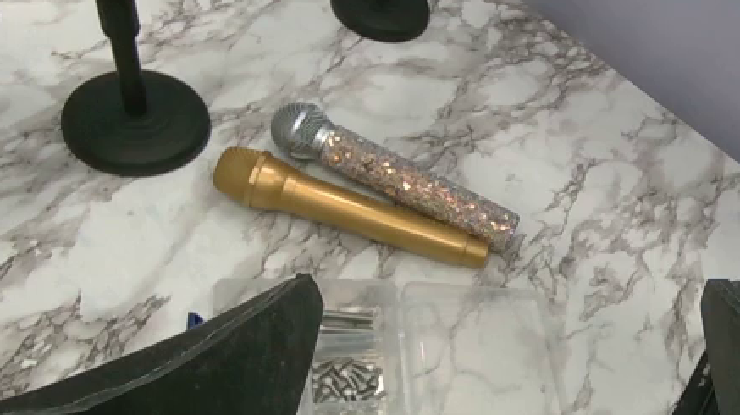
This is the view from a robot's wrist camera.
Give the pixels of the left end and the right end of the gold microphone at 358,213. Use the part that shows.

217,165 and 486,257

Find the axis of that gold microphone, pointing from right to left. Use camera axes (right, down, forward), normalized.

[-0.94, -0.33, -0.04]

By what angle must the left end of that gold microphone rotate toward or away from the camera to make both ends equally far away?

Turn it 1 deg away from the camera

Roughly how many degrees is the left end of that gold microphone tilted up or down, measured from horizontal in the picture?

19 deg up

